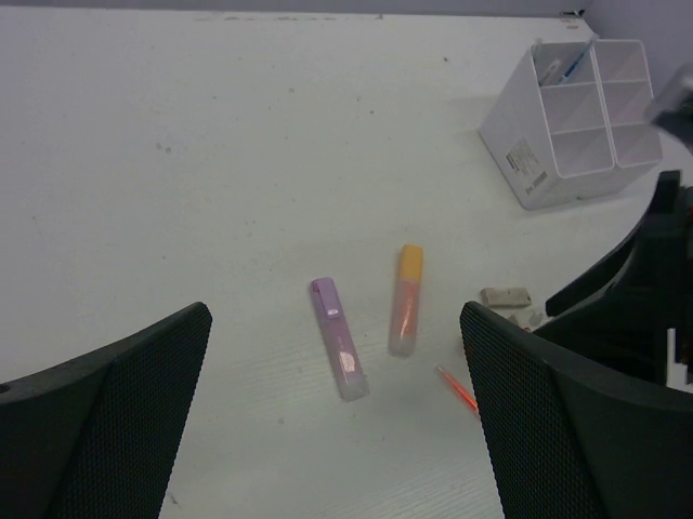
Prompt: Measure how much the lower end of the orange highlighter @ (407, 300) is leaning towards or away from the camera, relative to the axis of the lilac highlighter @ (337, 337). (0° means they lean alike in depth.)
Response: towards by 11°

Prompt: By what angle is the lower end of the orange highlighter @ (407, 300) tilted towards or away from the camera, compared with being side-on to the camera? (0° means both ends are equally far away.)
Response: towards by 22°

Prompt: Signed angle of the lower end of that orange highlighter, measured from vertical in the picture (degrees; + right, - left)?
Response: -7

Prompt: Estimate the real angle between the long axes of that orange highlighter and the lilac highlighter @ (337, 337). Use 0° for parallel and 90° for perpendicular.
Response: 27°

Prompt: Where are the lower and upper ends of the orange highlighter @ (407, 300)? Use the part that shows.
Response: (400, 356) and (414, 245)

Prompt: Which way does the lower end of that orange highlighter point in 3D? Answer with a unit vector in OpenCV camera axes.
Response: [-0.18, 0.88, -0.44]

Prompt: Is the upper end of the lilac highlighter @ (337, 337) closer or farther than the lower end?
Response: farther

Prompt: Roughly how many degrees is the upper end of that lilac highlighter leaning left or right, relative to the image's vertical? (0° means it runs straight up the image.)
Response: left by 16°

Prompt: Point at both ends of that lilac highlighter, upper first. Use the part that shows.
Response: (320, 278) and (355, 399)

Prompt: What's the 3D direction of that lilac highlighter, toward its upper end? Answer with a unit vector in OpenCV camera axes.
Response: [-0.28, -0.90, 0.33]

